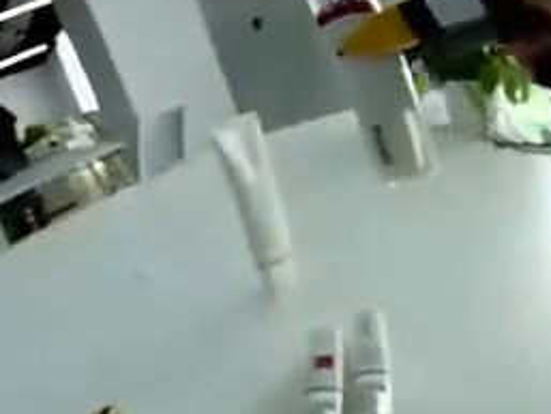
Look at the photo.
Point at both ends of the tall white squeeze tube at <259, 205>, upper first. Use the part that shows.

<231, 118> and <283, 294>

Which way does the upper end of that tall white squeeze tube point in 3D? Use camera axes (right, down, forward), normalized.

[-0.23, -0.92, -0.31]

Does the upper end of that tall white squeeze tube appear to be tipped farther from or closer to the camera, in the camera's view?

Closer to the camera

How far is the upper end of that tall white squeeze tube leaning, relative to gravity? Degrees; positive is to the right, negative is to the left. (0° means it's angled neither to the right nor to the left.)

-1

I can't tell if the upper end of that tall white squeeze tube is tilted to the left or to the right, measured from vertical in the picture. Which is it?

To the left

